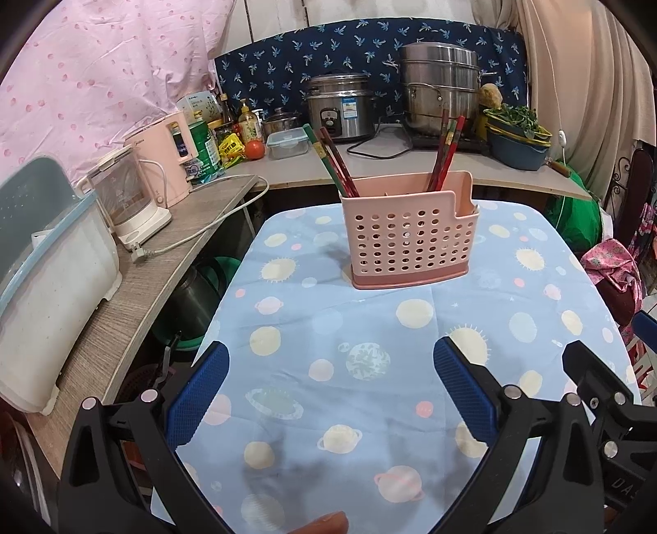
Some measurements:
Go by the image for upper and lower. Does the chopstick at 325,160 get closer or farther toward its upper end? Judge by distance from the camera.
Closer
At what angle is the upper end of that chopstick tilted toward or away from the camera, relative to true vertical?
Toward the camera by 12°
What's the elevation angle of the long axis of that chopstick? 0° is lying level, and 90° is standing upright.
70°
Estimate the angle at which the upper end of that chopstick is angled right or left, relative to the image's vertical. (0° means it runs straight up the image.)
Left by 29°
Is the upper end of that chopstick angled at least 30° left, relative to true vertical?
Nope
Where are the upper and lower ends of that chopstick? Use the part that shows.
305,124 and 345,197
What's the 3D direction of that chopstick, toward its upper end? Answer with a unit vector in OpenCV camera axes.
[-0.41, -0.52, -0.75]
